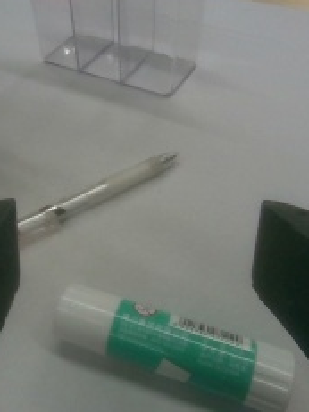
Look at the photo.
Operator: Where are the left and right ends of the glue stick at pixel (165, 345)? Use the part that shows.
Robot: (57, 308) and (291, 387)
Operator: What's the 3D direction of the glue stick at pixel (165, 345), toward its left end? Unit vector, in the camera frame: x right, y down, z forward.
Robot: (-0.96, -0.23, 0.15)
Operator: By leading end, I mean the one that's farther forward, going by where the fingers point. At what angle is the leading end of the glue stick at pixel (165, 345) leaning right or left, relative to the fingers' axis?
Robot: 70 degrees left
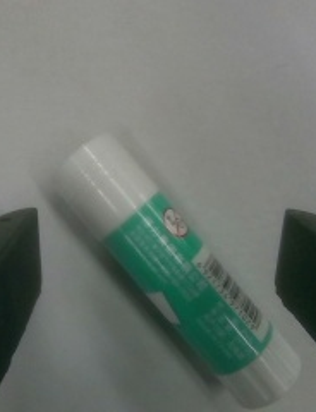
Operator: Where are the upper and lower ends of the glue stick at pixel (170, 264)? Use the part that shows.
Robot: (78, 149) and (277, 399)
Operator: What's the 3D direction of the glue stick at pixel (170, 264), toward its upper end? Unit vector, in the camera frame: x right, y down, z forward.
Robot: (-0.62, -0.78, -0.05)
